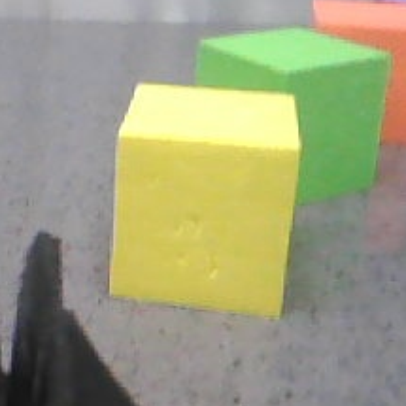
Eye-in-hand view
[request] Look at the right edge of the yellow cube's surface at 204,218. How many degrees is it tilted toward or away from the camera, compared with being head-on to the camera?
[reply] Toward by 4°.
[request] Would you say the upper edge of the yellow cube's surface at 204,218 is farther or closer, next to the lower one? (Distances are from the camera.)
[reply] Closer.
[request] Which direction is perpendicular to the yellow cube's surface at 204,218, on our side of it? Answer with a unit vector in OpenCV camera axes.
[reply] [-0.06, 0.38, -0.92]
